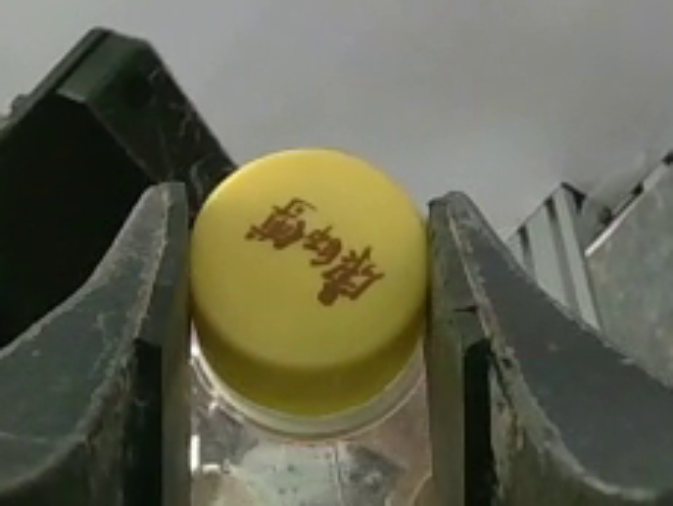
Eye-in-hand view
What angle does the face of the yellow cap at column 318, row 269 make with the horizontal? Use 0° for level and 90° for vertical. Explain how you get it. Normal (right, down, forward): [0.01, -0.42, -0.91]
Up: [-0.83, -0.46, -0.32]
Result: 62 deg.
